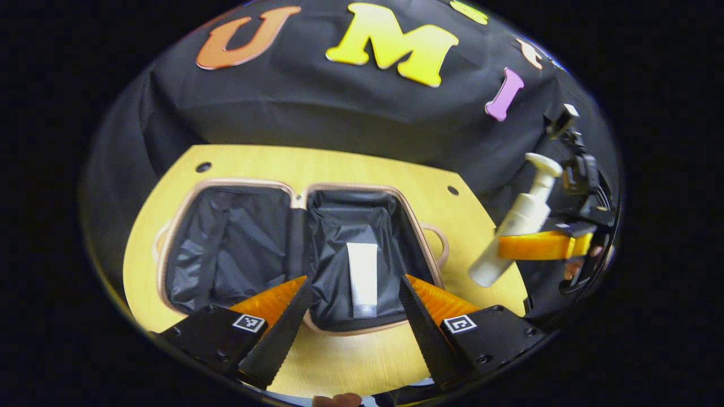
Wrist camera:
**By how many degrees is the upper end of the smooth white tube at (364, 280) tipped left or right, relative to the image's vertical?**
left by 1°

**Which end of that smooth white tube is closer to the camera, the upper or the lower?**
the lower end

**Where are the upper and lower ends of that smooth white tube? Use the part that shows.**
(363, 242) and (364, 318)

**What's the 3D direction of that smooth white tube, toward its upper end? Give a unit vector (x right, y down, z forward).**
(-0.02, -0.67, 0.74)

